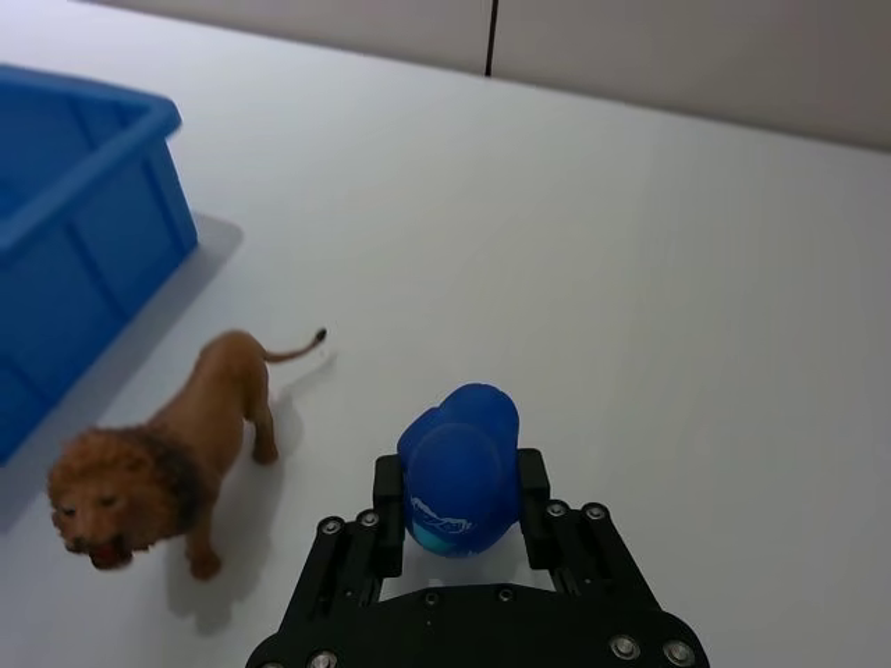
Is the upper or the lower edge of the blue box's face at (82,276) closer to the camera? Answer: The upper edge.
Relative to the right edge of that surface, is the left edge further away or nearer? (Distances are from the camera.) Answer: Nearer.
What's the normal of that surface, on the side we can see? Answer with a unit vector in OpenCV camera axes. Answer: x=0.96, y=0.27, z=-0.07
